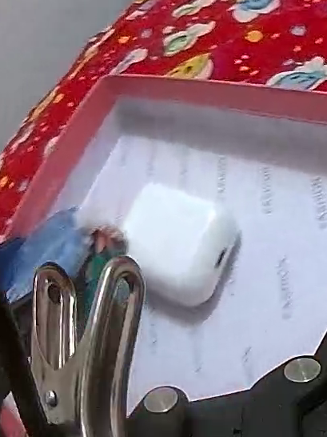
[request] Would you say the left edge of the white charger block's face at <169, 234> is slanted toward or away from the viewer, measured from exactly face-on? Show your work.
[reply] Normal (right, down, forward): x=-0.55, y=-0.47, z=-0.69
Result: away
